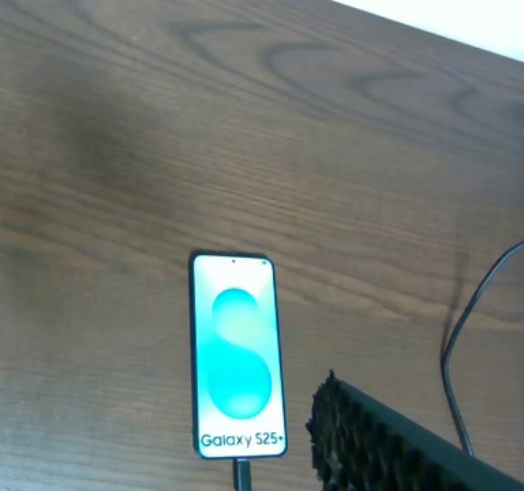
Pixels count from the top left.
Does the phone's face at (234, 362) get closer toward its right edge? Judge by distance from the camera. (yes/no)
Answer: No.
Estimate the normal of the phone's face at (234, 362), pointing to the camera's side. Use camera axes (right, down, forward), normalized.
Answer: x=0.50, y=-0.25, z=-0.83
